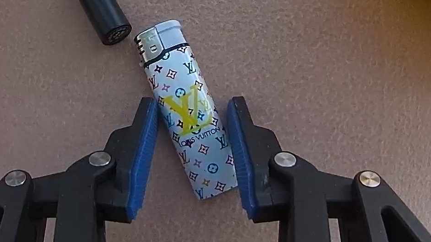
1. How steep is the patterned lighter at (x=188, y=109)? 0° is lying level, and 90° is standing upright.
0 degrees.
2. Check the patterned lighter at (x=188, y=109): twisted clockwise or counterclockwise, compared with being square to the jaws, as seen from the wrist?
CCW.
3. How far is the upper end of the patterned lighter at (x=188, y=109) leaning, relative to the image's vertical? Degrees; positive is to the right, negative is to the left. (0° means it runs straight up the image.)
-22
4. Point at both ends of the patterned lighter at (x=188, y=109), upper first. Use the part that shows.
(x=155, y=24) and (x=222, y=193)
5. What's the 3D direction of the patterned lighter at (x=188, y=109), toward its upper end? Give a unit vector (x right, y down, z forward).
[-0.38, -0.93, 0.03]
